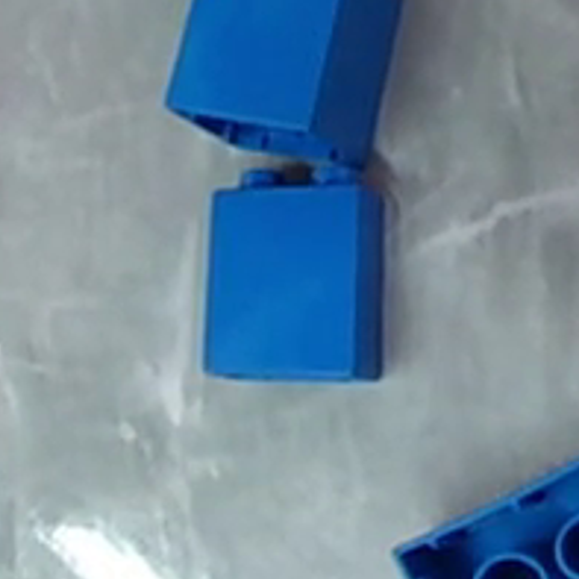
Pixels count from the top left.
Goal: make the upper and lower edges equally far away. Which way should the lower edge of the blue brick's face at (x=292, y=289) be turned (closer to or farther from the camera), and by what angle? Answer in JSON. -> {"turn": "farther", "degrees": 8}
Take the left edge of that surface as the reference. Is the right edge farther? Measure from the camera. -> no
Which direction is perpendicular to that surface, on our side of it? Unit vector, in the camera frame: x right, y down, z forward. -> [-0.39, -0.13, -0.91]
